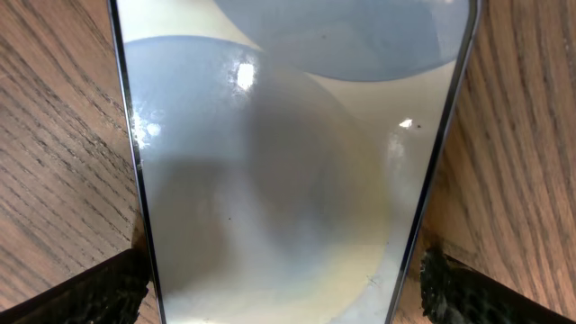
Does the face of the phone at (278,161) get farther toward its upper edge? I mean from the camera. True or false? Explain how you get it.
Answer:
Normal (right, down, forward): x=-0.01, y=0.38, z=-0.92
Result: false
